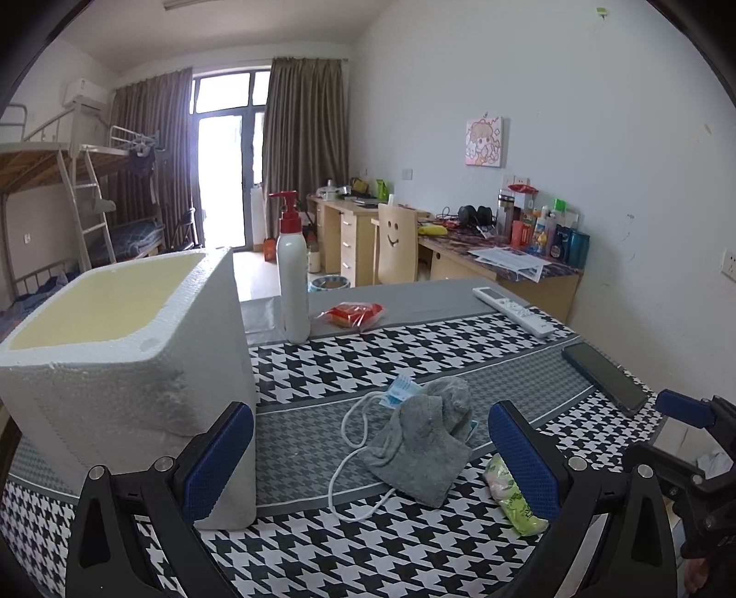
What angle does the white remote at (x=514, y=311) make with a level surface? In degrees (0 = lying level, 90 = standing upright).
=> 0 degrees.
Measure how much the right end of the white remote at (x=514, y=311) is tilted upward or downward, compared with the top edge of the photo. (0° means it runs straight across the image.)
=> Down by 33 degrees.
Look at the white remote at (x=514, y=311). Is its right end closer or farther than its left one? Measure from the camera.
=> Closer.
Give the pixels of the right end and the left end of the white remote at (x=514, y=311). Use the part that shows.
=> (x=553, y=337) and (x=473, y=286)
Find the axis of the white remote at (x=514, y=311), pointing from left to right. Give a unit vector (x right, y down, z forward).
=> (0.36, 0.39, -0.85)
